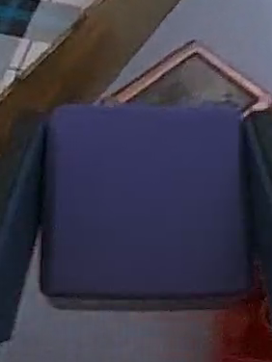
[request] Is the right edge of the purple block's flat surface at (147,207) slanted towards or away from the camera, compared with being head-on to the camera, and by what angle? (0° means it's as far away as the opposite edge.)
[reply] away by 2°
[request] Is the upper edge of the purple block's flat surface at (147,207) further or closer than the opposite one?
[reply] further
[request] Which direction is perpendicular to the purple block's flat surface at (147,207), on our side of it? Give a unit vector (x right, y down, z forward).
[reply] (0.02, -0.26, -0.97)
